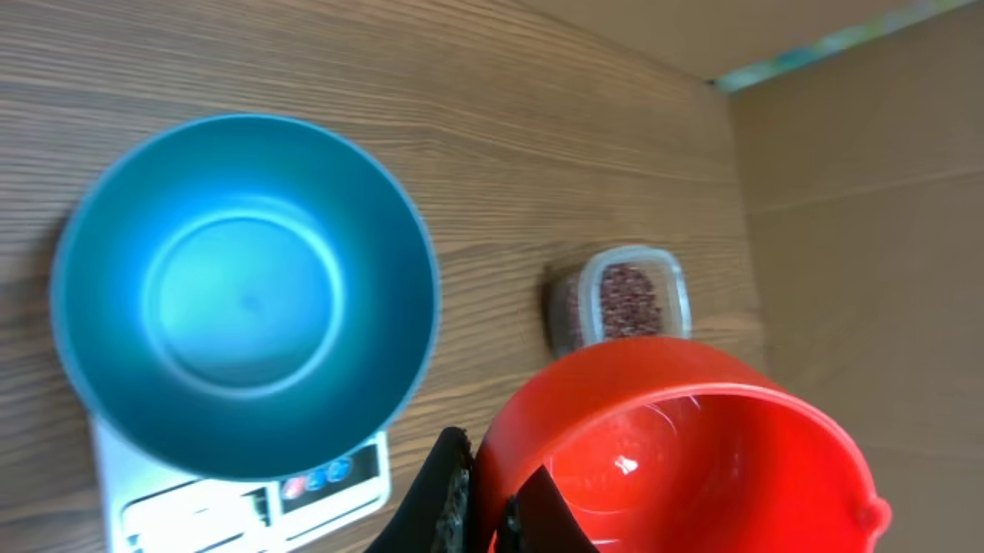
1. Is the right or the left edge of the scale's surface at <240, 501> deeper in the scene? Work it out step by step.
Normal (right, down, forward): x=0.67, y=0.01, z=-0.74
Result: The right edge.
